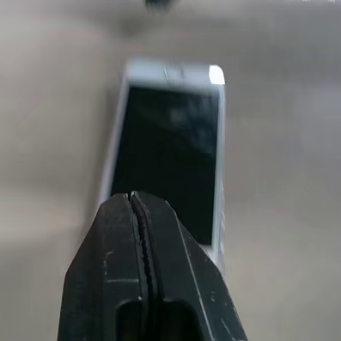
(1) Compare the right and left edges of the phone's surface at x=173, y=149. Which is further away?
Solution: right
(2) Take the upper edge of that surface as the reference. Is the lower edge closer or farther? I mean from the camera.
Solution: closer
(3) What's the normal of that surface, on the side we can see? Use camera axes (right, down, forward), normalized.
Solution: x=0.16, y=-0.51, z=-0.85
